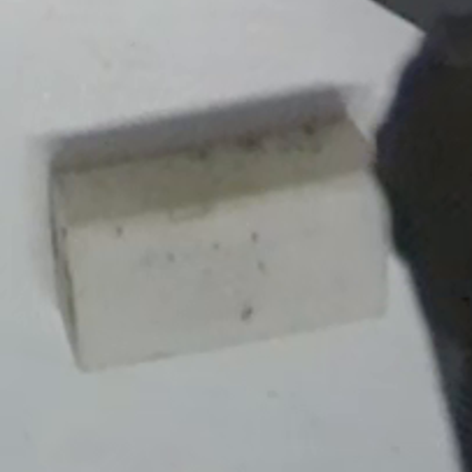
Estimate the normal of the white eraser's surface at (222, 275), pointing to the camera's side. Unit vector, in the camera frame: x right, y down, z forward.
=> (0.33, 0.68, -0.65)
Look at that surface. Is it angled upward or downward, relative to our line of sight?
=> down
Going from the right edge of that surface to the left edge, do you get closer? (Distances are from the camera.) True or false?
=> true
